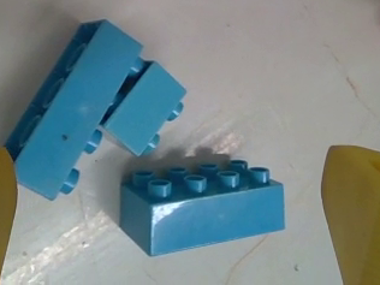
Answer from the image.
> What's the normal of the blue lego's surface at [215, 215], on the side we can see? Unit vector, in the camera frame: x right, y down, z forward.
[0.48, 0.18, -0.86]
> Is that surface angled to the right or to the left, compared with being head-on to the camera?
right
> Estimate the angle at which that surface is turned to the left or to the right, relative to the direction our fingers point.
right by 30°
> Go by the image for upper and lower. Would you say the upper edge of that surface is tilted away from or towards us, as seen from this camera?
towards
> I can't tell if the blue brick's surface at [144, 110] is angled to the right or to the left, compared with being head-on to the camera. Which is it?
right
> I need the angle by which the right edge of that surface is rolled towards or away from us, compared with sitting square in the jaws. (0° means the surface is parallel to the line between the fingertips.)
away by 27°
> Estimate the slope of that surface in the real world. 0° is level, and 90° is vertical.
1°
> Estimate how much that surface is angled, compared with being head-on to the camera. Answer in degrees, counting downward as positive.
7
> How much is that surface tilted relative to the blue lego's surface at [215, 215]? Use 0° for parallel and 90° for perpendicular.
1°
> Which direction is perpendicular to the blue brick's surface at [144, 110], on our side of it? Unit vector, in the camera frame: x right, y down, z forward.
[0.49, 0.16, -0.86]
